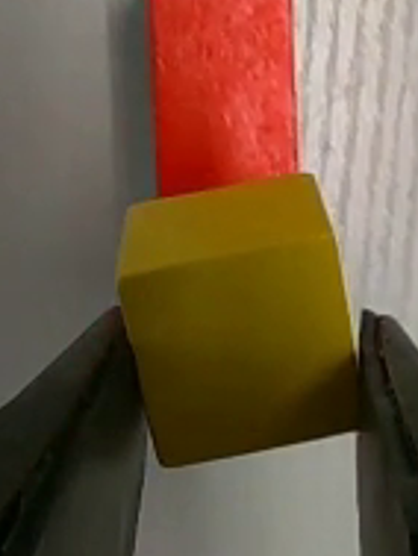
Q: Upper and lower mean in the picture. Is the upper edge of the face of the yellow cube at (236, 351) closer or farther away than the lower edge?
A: closer
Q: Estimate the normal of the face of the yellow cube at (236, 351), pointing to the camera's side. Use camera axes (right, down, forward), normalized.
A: [-0.01, 0.33, -0.94]
